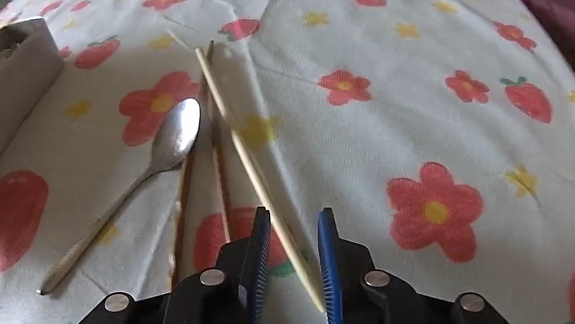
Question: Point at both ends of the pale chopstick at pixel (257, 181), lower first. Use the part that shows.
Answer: (325, 311) and (197, 48)

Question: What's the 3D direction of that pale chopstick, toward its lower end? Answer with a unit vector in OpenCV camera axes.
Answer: (0.42, 0.74, -0.52)

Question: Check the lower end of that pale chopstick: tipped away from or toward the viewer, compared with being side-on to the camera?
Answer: Toward

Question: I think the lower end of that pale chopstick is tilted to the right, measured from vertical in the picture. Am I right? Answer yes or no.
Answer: Yes

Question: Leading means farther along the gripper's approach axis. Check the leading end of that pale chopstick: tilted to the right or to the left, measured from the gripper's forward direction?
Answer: Left

